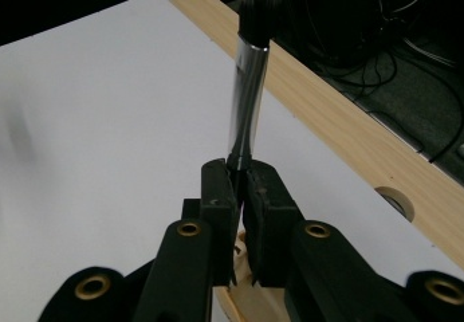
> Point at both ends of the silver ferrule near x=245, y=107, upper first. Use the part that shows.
x=254, y=39 and x=238, y=170
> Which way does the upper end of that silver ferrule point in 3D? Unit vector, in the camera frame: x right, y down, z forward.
x=0.08, y=-0.78, z=-0.62
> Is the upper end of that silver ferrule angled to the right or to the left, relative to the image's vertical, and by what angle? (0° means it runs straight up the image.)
7 degrees to the right
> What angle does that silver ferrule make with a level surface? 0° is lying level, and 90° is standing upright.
70 degrees
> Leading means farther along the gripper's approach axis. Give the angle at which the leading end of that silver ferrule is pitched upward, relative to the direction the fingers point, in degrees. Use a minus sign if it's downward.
-69
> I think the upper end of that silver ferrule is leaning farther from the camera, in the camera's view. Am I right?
No
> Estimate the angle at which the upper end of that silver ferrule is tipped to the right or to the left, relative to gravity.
3 degrees to the right
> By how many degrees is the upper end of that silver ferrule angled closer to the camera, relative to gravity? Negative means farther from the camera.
-20
